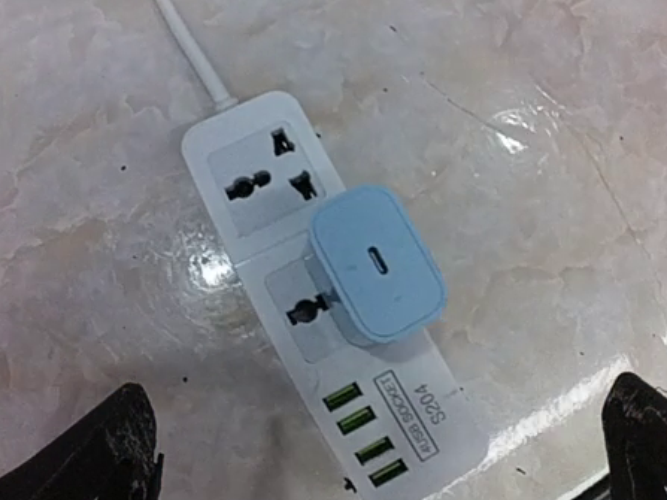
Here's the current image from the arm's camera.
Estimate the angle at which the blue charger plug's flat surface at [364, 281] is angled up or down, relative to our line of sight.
up by 8 degrees
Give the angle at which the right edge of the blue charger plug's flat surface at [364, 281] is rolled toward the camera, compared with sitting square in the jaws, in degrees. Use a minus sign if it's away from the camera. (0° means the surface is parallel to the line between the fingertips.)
-7
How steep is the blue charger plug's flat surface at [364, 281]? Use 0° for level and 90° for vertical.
1 degree
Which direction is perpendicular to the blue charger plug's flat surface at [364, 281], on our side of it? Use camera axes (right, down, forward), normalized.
x=0.04, y=-0.20, z=-0.98
